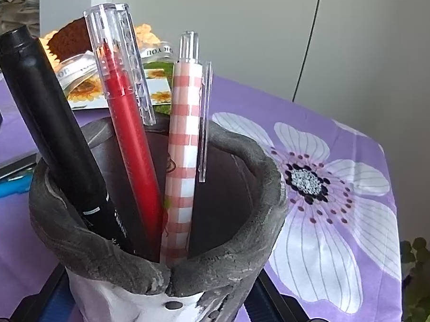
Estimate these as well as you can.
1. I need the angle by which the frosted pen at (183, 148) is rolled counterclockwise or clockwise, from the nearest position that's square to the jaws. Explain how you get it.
Ends: lower (173, 266); upper (190, 31)
Axis, upper to lower (right, down, forward): [-0.10, 0.98, 0.15]
Fingers: [-0.18, -0.16, 0.97]
Result: clockwise by 3°
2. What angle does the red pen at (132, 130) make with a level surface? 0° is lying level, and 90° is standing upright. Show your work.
Ends: upper (107, 3); lower (160, 259)
Axis, lower to upper (right, down, forward): [-0.13, -0.96, -0.24]
Up: [0.20, -0.82, -0.54]
Result: 63°
